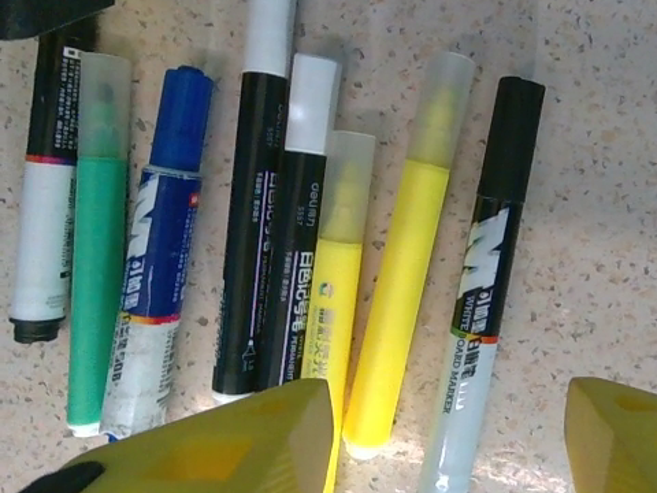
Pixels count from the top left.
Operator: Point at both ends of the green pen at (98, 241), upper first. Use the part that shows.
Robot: (112, 56) and (84, 436)
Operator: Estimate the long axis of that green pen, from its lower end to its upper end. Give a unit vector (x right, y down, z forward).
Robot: [0.07, -0.99, -0.09]
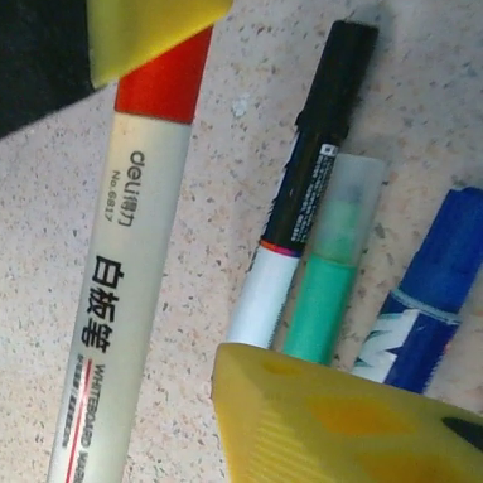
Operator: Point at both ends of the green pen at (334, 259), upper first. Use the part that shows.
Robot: (362, 156) and (305, 361)
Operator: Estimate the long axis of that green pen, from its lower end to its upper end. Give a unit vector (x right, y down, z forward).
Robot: [0.26, -0.96, -0.11]
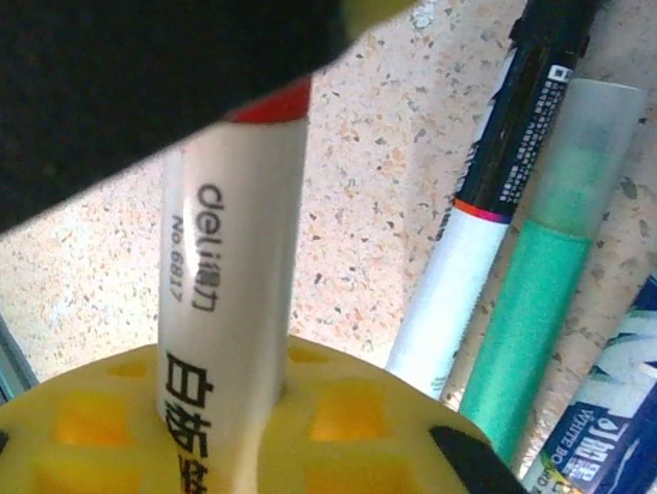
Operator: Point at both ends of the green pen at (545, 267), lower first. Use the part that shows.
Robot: (480, 448) and (610, 84)
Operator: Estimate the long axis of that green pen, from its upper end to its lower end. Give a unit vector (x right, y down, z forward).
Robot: [-0.25, 0.92, 0.31]
